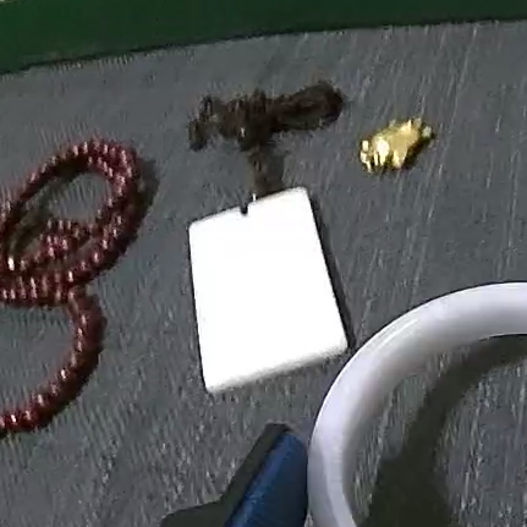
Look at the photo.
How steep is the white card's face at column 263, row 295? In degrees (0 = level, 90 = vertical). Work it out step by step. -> Normal (right, down, forward): [-0.34, -0.62, -0.71]
Up: [-0.31, -0.65, -0.70]
Result: 3°
